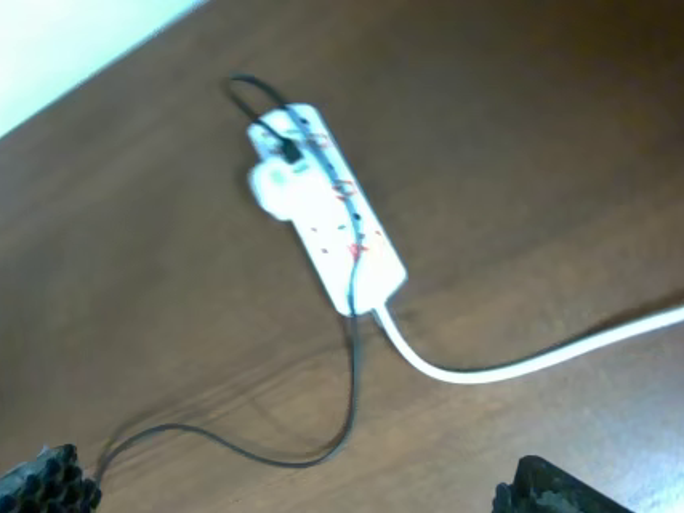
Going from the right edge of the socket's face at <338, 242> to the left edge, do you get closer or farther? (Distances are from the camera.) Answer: farther
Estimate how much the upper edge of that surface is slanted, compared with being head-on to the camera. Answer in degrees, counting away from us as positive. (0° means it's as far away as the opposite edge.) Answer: 16
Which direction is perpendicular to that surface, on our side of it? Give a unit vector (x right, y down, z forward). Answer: [-0.15, -0.24, -0.96]
